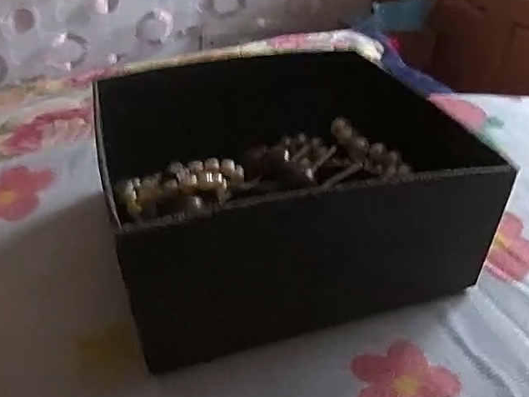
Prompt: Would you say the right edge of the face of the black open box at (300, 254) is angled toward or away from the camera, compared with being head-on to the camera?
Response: Away.

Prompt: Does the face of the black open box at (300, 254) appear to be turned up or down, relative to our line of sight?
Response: Down.

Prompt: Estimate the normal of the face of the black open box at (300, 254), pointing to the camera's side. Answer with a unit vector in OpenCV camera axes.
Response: [0.33, 0.52, -0.79]

